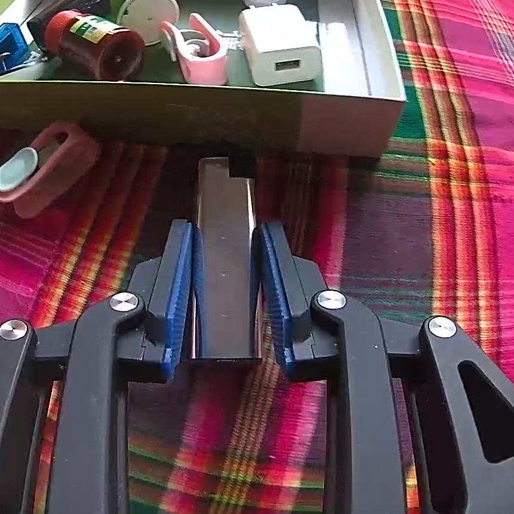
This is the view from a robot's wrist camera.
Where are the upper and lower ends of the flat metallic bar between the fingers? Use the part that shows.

x=223, y=157 and x=227, y=362

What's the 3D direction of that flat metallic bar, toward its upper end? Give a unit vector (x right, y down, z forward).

x=-0.06, y=-0.93, z=0.36

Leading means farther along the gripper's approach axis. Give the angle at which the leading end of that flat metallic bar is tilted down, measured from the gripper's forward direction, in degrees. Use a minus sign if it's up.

-35

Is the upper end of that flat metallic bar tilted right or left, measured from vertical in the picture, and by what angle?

1° left

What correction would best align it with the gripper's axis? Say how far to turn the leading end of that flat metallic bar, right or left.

turn it 1° right

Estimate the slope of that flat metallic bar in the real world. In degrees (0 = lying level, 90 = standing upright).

2°

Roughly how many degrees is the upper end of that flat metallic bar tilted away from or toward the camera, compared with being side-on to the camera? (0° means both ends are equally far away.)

23° away

